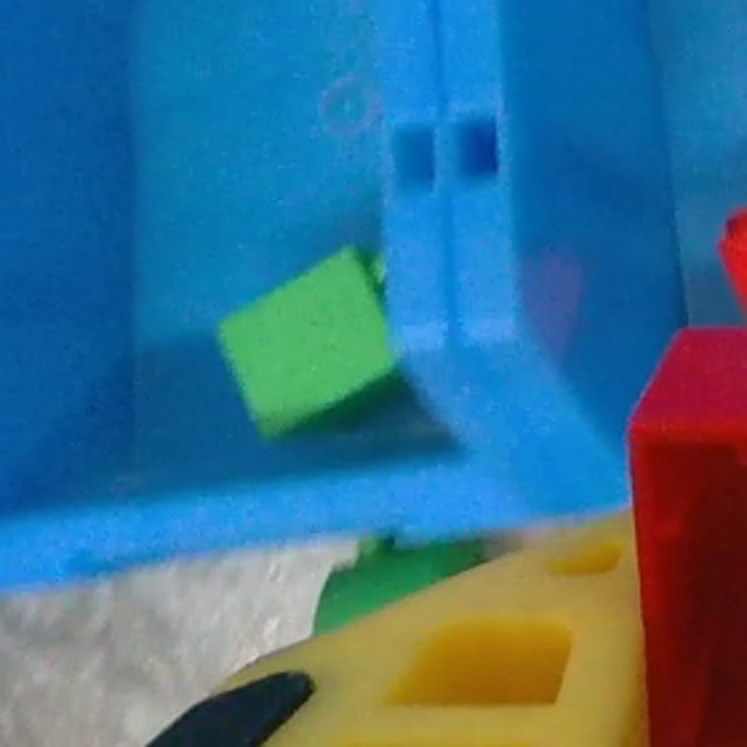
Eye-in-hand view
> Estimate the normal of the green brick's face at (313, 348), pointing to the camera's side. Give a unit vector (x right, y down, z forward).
[-0.47, -0.01, -0.88]
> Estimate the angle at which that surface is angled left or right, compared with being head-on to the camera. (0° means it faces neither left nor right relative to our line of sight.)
31 deg left
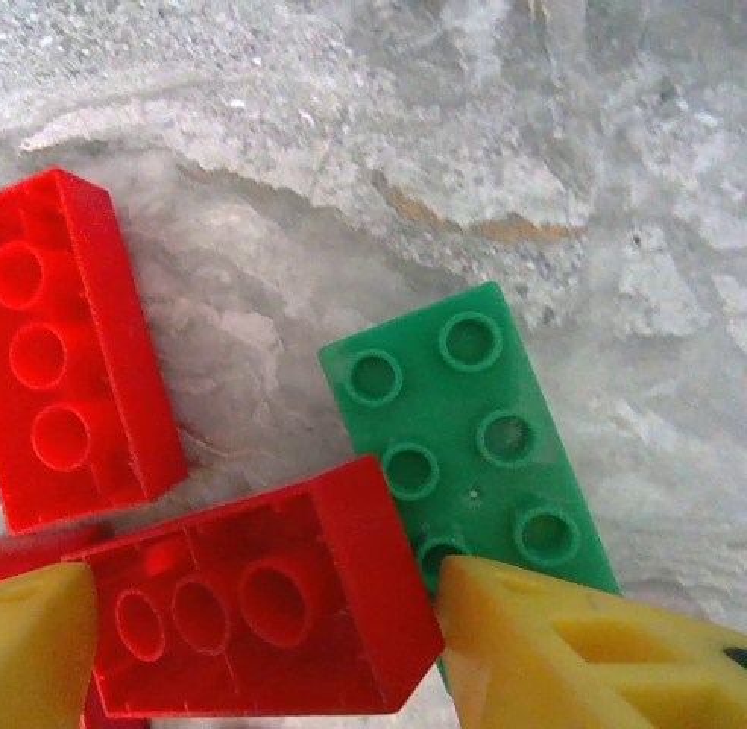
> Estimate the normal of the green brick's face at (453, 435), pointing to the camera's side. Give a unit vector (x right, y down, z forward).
[-0.03, 0.00, -1.00]
